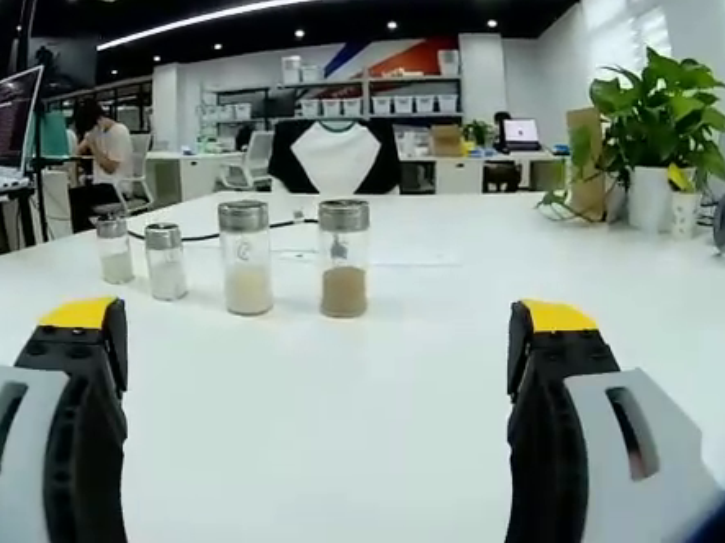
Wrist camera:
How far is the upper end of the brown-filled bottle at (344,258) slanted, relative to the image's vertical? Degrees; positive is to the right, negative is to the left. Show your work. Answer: Ends: upper (345,200); lower (343,316)
Result: 1
